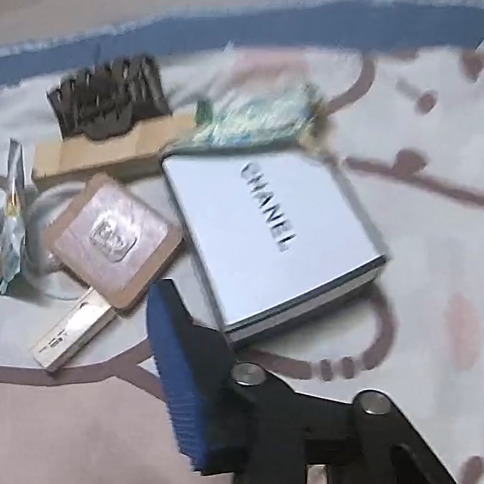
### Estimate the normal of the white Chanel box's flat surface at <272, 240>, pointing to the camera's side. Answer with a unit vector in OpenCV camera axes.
x=-0.02, y=-0.43, z=-0.90

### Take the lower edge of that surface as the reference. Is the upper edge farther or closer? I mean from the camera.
Farther

